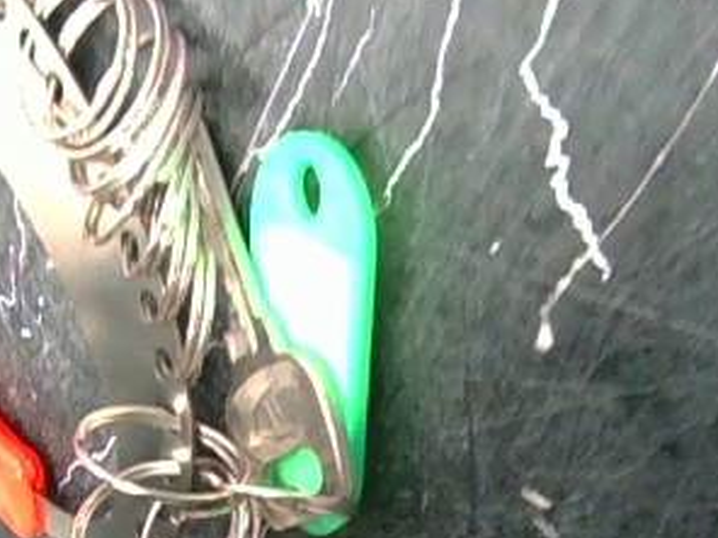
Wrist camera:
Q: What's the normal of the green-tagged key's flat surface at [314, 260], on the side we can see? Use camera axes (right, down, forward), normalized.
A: x=-0.68, y=0.19, z=-0.71
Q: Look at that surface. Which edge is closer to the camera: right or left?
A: Right
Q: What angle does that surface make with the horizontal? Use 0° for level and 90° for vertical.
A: 2 degrees
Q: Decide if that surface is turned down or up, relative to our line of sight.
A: Down
